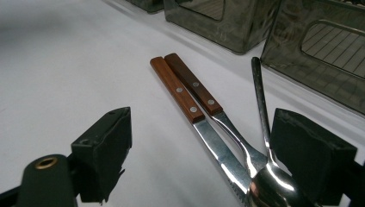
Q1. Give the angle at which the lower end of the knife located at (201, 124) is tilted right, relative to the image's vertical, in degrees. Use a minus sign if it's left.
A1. 35

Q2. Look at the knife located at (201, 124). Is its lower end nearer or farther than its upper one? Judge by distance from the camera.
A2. Nearer.

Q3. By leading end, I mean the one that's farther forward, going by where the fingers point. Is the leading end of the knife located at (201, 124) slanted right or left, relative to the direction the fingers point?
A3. Left.

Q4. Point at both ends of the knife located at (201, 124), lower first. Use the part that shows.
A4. (253, 199) and (155, 57)

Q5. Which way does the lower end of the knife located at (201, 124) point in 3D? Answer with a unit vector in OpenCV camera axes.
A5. x=0.47, y=0.70, z=-0.55

